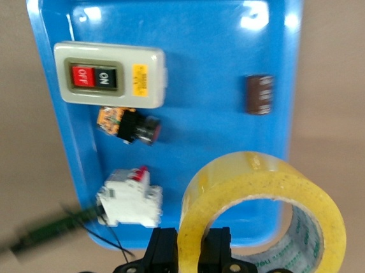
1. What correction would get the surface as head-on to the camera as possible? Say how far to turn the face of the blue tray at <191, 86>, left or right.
turn it 3 deg right
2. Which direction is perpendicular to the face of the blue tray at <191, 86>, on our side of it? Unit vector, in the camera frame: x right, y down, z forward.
(-0.08, 0.32, -0.94)
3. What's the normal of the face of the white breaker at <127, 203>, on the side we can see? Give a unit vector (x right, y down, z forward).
(-0.05, 0.30, -0.95)
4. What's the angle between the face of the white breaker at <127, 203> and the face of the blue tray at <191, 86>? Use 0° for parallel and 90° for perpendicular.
2 deg
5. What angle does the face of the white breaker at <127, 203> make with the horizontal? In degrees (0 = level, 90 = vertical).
2 deg
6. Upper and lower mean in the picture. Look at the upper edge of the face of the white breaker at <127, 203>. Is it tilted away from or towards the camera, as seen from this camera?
towards
